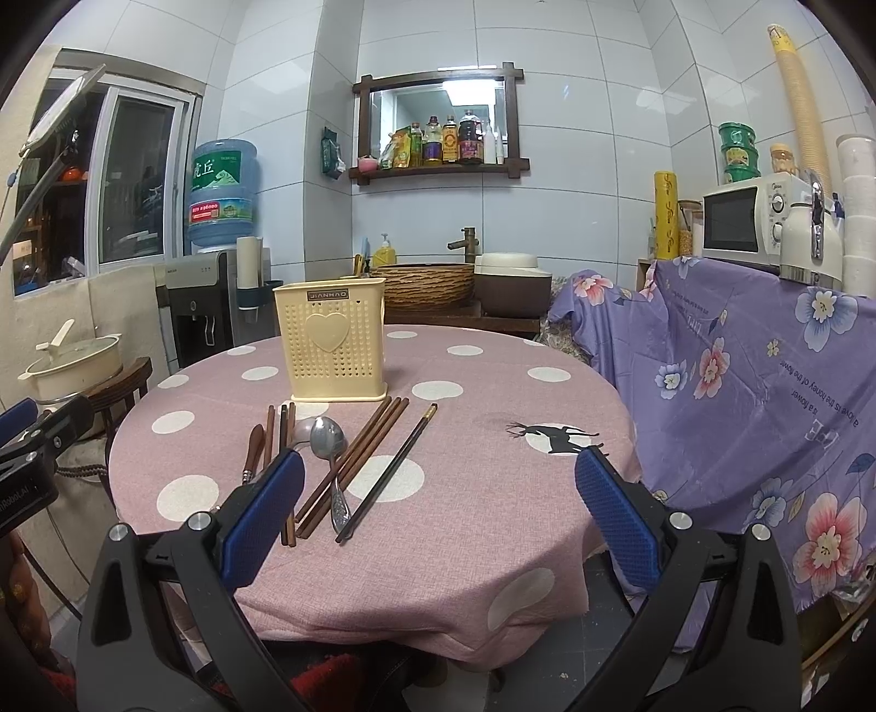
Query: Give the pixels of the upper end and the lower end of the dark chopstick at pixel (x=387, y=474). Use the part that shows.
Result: (x=436, y=403) and (x=338, y=543)
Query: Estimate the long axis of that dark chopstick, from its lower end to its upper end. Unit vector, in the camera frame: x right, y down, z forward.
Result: [0.28, -0.28, 0.92]
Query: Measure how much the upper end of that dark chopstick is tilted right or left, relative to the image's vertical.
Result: 35 degrees right
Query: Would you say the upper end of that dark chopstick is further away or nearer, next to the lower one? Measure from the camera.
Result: further away
